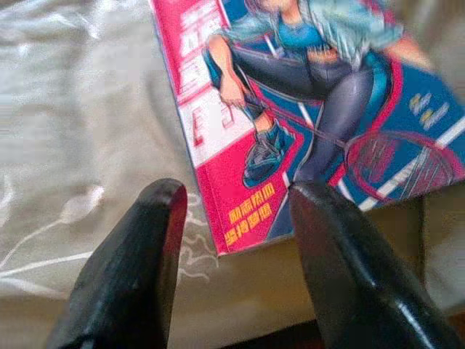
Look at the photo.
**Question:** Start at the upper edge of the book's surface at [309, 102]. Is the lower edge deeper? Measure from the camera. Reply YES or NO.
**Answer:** NO

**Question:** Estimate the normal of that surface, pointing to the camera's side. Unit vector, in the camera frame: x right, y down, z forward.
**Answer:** (-0.21, -0.35, -0.91)

